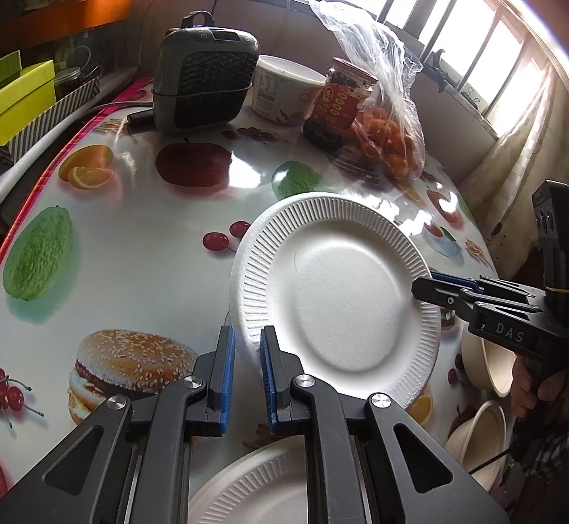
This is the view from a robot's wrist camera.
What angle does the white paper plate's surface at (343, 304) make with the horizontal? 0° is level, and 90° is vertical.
5°
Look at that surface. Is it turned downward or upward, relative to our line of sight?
up
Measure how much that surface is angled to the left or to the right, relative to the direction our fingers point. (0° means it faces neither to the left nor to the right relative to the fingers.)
right by 14°
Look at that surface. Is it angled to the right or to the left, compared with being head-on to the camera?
right
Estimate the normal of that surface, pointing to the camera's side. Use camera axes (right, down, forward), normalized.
(0.34, -0.43, -0.84)
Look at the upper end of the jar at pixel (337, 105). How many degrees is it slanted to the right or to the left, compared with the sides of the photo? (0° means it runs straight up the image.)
right by 25°
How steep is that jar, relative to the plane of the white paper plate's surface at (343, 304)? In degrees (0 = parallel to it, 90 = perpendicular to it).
84°
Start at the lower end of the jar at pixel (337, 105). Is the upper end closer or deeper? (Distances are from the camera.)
closer
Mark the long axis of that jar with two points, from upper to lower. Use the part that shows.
(355, 65) and (317, 146)
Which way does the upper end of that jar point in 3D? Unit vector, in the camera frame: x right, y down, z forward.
(0.34, -0.51, -0.79)
